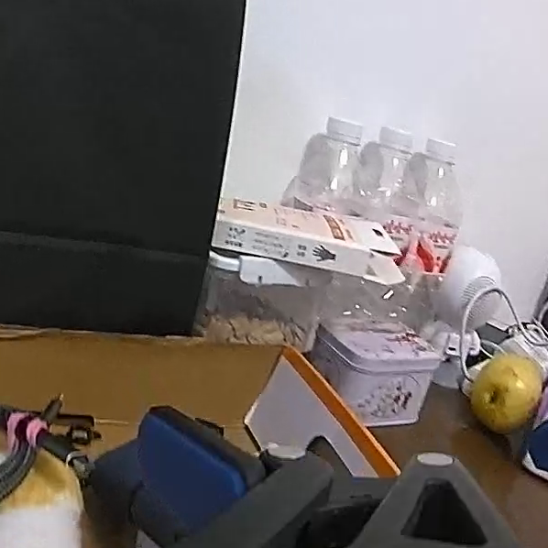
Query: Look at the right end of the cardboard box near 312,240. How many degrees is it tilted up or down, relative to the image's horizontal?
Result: down by 12 deg
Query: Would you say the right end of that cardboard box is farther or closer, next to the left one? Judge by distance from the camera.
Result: farther
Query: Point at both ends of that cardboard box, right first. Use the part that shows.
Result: 406,261 and 215,220
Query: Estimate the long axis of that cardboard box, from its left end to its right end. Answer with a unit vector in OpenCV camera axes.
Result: [0.97, 0.20, 0.12]
